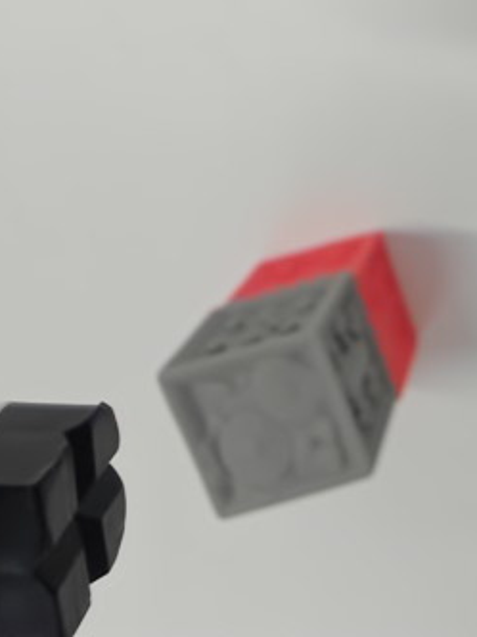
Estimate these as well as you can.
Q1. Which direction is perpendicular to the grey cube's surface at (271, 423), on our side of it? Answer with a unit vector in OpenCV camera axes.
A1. [-0.29, 0.34, -0.89]

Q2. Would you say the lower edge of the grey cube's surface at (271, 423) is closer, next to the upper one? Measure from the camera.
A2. no

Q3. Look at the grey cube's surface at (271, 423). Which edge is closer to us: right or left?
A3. right

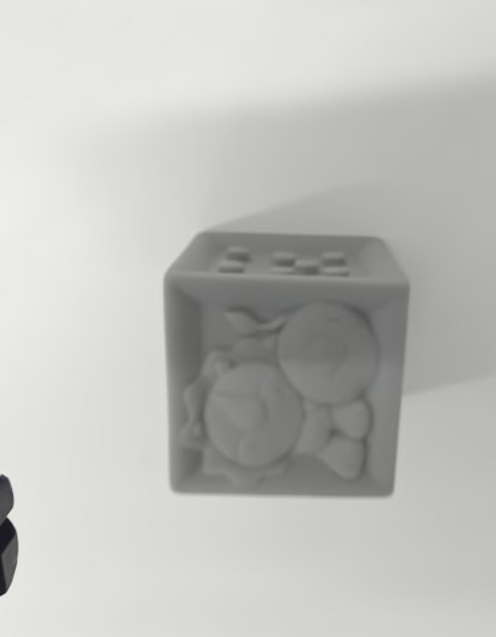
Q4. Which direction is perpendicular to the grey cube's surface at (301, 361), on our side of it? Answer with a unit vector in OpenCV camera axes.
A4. [-0.11, 0.32, -0.94]

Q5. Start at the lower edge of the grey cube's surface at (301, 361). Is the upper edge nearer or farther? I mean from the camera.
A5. nearer

